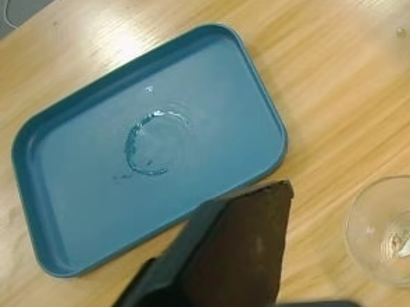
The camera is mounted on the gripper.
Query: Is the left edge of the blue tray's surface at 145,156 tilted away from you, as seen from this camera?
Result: Yep
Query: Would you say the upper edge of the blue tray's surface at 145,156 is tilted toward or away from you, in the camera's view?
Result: Away
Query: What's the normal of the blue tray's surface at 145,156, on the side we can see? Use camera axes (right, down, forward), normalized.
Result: x=-0.54, y=-0.34, z=-0.77
